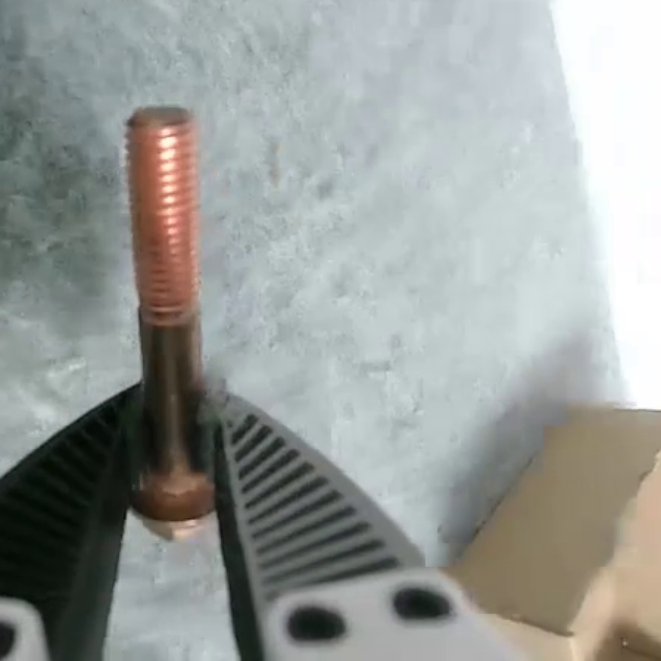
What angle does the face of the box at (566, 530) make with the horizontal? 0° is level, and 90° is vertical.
88°
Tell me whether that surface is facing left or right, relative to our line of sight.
left
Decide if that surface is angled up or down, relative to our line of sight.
up
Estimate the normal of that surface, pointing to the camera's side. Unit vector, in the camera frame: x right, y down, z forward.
[-0.32, -0.90, -0.28]
